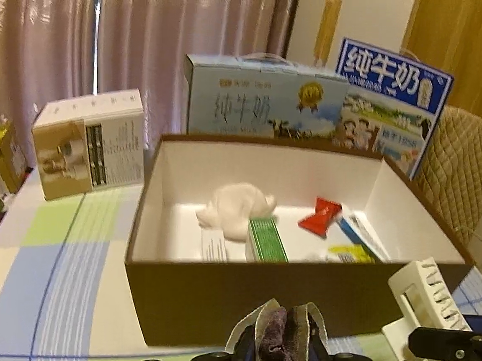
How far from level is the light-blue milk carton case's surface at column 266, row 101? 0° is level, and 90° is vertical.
89 degrees
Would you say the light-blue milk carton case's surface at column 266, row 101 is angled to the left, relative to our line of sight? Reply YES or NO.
NO
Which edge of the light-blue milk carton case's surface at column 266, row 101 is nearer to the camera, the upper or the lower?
Upper
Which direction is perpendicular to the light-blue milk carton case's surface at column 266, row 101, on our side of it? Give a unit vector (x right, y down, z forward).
[0.27, 0.50, -0.82]
